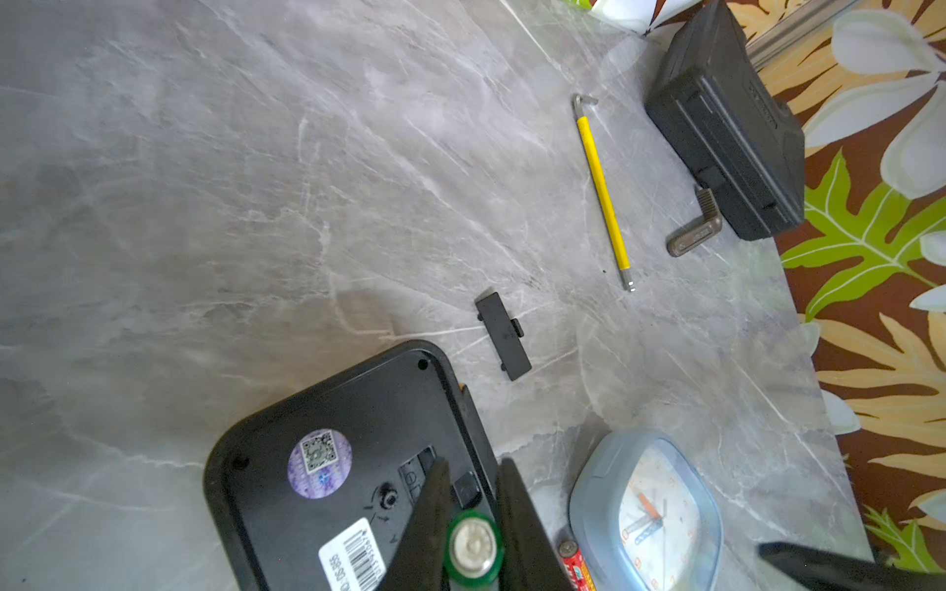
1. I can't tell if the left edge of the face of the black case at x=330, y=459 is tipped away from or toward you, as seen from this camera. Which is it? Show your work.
Normal (right, down, forward): [0.50, -0.20, -0.84]
Result: Toward.
